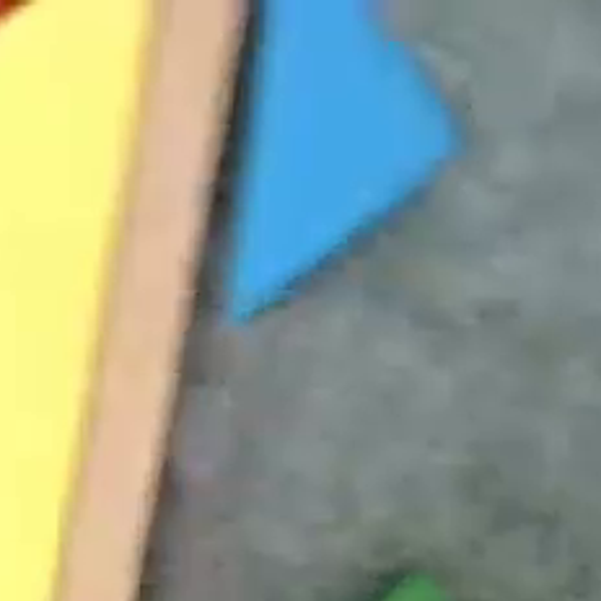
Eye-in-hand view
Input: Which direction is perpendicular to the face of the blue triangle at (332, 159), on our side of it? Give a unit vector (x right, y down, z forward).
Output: x=0.13, y=-0.09, z=-0.99
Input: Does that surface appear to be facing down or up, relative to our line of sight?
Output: Up.
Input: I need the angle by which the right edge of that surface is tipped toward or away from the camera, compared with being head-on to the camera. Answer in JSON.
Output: {"direction": "away", "degrees": 9}
